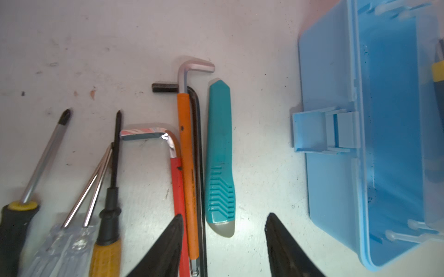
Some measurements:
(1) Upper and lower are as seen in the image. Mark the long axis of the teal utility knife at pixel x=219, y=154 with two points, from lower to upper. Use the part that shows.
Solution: x=219, y=237 and x=220, y=80
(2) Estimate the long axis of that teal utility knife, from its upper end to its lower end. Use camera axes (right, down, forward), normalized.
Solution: [0.00, 1.00, -0.04]
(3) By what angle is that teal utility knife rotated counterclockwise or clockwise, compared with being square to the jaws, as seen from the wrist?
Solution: 1° clockwise
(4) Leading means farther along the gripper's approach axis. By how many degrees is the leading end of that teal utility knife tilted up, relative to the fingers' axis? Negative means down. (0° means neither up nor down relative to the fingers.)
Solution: 60
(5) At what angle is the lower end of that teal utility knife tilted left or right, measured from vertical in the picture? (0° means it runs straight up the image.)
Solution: 0°
